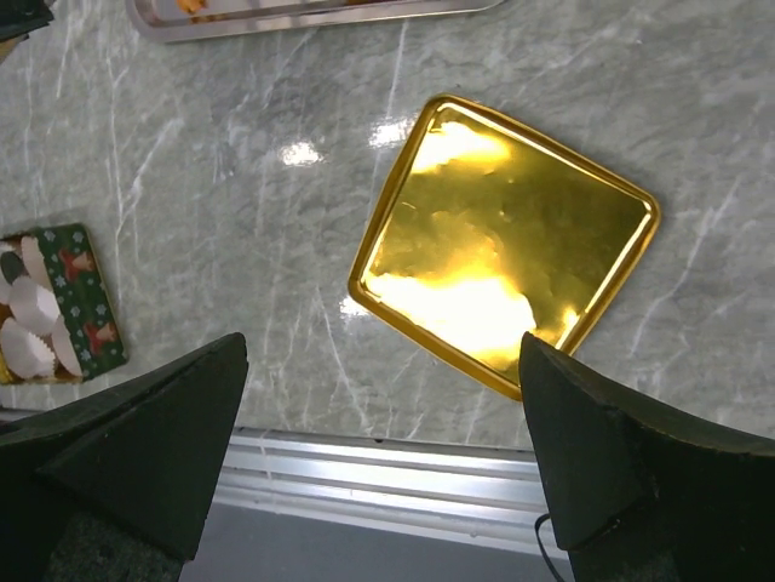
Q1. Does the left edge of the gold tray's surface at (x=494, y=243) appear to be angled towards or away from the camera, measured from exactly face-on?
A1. Away.

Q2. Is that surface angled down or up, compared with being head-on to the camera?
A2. Down.

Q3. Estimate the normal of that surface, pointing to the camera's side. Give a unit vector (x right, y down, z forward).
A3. [-0.40, 0.26, -0.88]

